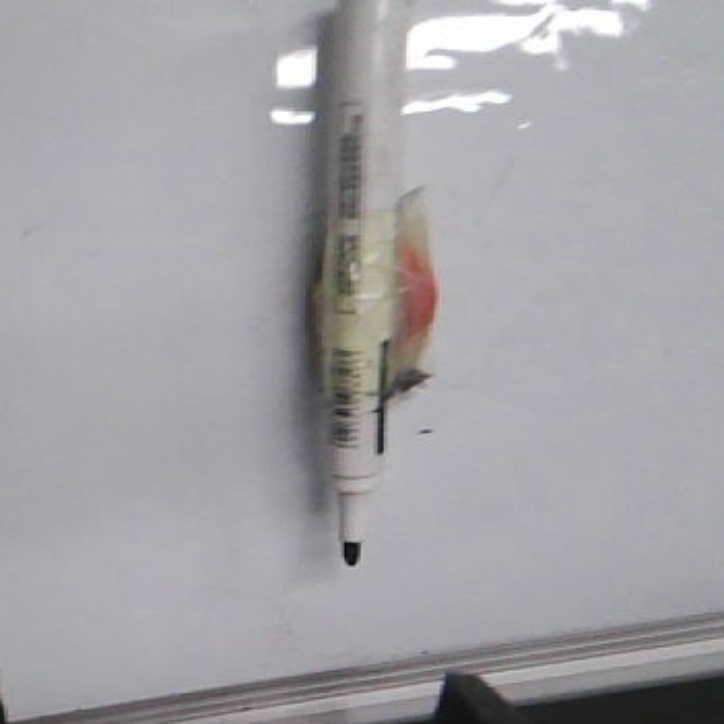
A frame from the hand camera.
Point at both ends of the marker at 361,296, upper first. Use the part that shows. 375,0 and 350,566
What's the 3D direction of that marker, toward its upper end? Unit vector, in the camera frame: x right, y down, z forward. x=0.04, y=-0.97, z=-0.22
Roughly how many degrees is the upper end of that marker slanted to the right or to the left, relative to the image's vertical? to the right by 3 degrees
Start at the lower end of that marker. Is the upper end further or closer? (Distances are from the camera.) closer
